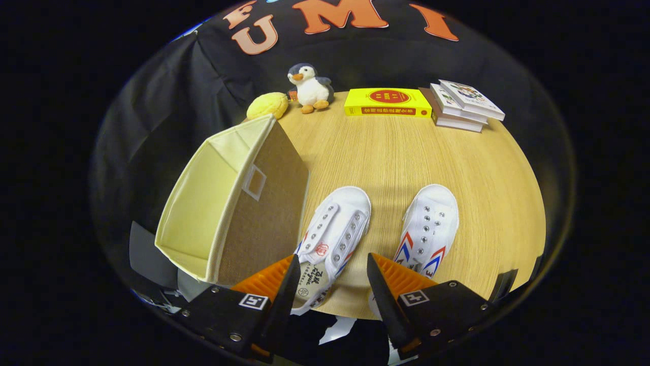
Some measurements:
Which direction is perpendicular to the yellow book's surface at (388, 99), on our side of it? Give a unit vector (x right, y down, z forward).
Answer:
(-0.27, -0.54, -0.80)
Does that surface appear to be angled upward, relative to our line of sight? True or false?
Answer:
true
